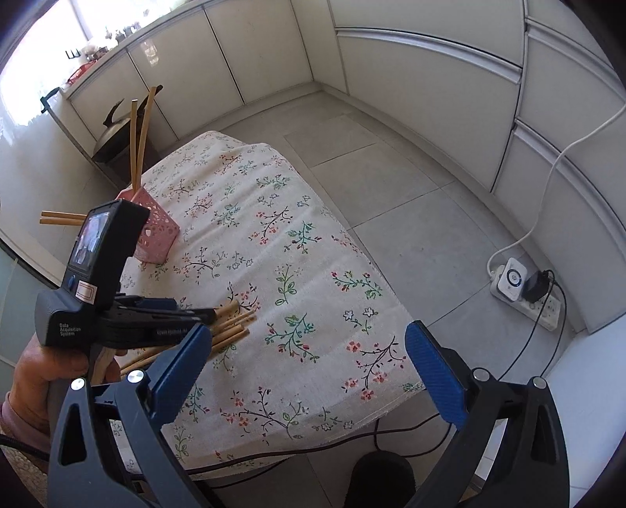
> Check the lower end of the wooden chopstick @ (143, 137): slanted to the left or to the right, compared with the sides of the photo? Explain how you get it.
Ends: lower (138, 189); upper (154, 86)
Result: Left
